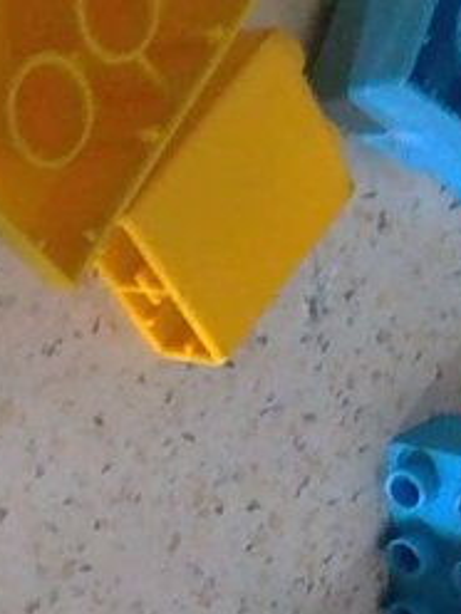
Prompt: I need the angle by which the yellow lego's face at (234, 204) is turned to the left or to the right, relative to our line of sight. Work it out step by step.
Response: Normal (right, down, forward): (0.71, 0.09, -0.70)
Result: right by 45 degrees

